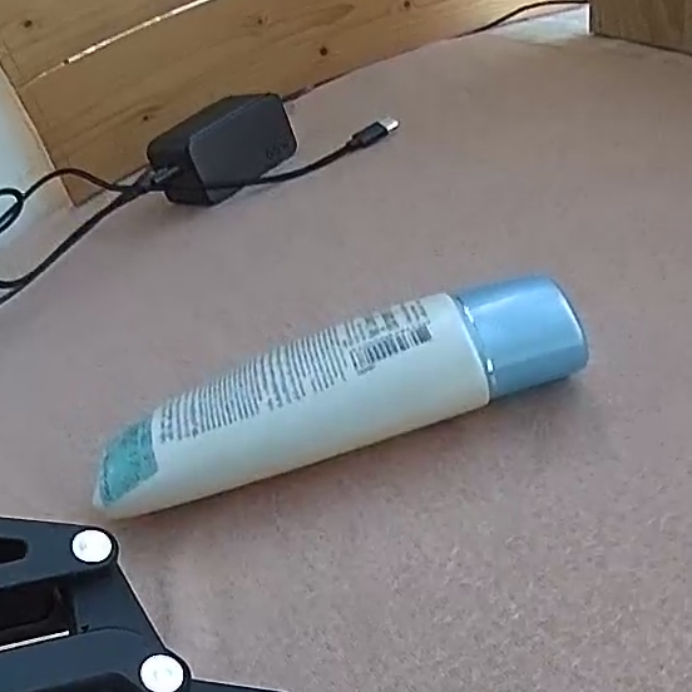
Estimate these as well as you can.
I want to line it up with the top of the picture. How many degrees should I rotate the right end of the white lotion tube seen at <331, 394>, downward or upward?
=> Turn it 21° down.
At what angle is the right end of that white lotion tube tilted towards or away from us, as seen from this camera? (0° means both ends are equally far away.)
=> 4° towards.
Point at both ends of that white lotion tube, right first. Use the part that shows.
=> <579, 314> and <92, 498>
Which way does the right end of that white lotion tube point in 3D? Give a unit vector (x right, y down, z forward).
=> x=0.93, y=-0.35, z=-0.03
